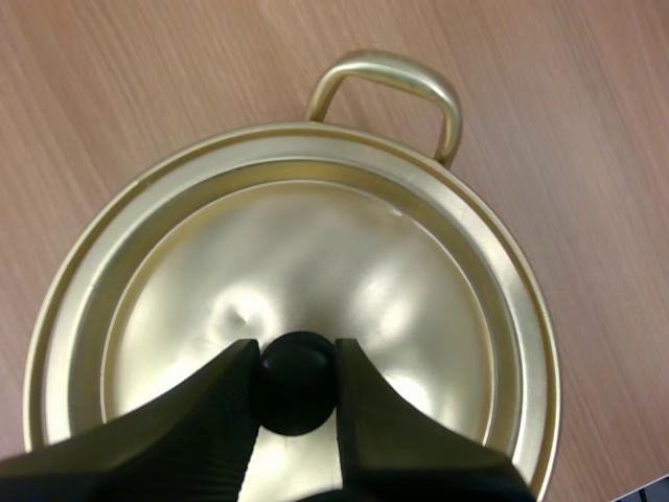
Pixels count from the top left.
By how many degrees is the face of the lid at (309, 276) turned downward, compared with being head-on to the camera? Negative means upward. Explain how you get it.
Normal (right, down, forward): x=0.01, y=0.00, z=-1.00
Result: 3
